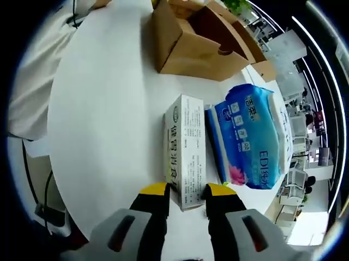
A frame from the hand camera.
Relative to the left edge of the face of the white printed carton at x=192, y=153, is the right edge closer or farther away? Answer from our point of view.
Farther away
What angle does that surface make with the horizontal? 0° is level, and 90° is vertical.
5 deg
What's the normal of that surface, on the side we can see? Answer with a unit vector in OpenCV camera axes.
x=0.31, y=-0.18, z=-0.94
